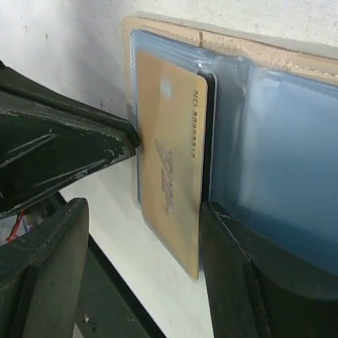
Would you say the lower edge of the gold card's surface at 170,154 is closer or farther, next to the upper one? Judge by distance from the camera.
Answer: farther
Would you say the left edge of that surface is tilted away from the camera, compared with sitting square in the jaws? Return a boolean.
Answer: true
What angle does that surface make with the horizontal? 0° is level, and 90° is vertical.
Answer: 6 degrees
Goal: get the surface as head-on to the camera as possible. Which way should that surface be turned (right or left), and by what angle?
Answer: turn it right by 63 degrees
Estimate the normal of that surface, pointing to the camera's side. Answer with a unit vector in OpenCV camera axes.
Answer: x=-0.88, y=0.21, z=-0.43
